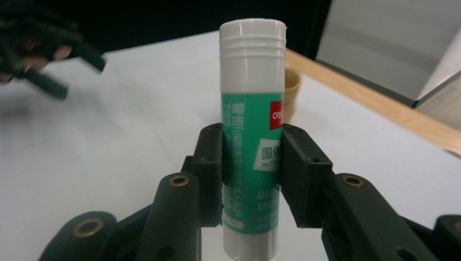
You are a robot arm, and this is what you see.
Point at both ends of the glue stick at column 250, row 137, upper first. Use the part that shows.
column 254, row 18 and column 245, row 260
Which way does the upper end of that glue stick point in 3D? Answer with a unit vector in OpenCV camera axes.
[0.02, -0.99, -0.16]
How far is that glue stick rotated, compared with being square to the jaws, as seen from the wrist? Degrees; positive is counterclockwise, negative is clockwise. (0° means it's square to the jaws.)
-1
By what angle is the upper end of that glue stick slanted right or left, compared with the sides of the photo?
2° right
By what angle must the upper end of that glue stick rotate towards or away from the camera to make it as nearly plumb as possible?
turn it 31° towards the camera
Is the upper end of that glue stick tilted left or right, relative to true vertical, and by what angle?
4° left
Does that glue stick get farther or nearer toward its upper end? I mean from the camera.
nearer
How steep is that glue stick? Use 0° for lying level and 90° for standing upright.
59°
